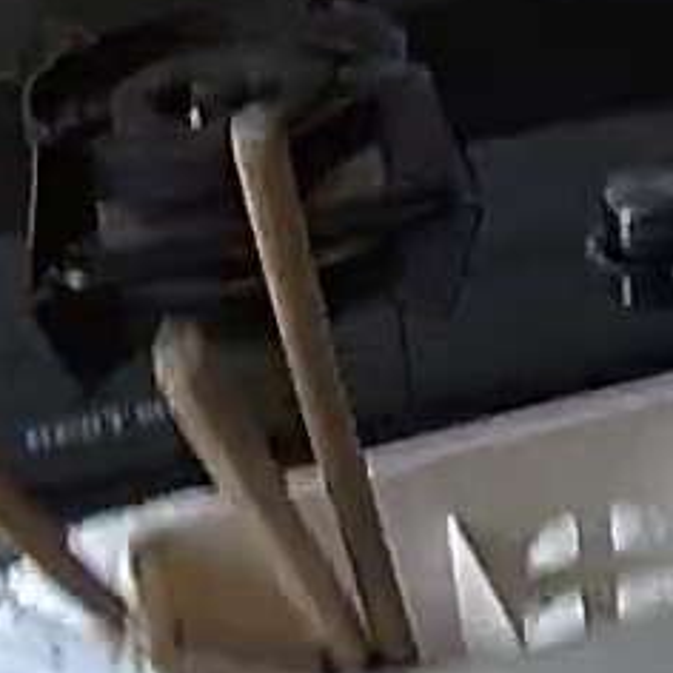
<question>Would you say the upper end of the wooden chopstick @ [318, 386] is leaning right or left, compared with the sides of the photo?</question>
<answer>left</answer>
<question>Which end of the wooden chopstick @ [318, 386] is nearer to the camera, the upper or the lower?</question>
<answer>the upper end</answer>
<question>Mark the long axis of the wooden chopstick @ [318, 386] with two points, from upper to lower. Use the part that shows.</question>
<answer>[249, 104] and [398, 666]</answer>
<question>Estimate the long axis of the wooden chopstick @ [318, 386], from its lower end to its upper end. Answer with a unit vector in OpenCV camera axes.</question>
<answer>x=-0.20, y=-0.81, z=-0.56</answer>
